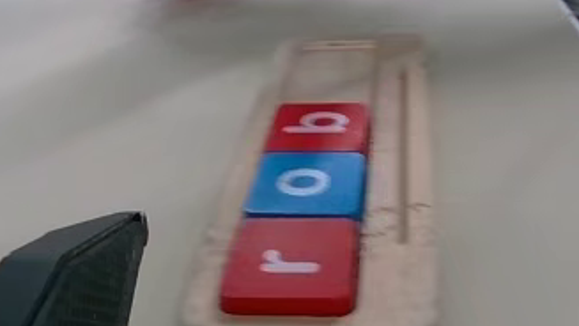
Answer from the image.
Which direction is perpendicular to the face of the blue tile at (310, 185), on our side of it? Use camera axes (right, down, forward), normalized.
[-0.11, -0.85, -0.52]
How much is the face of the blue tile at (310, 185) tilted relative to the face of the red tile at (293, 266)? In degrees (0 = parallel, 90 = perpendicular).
2°
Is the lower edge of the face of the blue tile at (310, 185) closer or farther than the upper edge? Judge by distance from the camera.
closer
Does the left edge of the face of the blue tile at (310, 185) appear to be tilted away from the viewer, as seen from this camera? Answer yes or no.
yes
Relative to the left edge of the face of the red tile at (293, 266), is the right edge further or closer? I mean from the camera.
closer
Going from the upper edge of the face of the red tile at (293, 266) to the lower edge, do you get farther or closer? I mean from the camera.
closer
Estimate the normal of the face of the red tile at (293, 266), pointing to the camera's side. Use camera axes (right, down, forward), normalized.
[-0.11, -0.83, -0.54]
